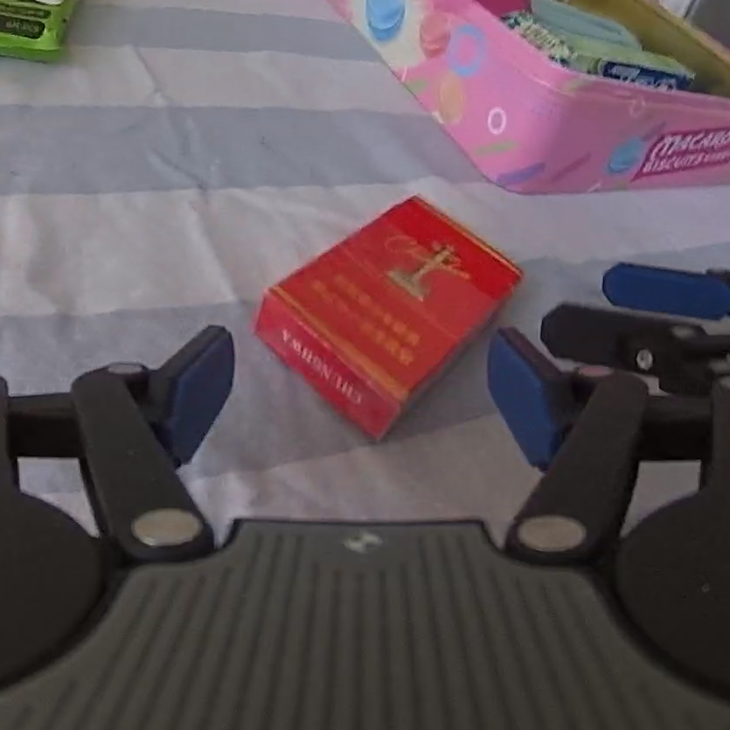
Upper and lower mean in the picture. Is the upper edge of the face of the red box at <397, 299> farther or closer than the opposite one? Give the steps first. Normal (right, down, forward): x=0.33, y=-0.57, z=-0.76
Result: Farther.
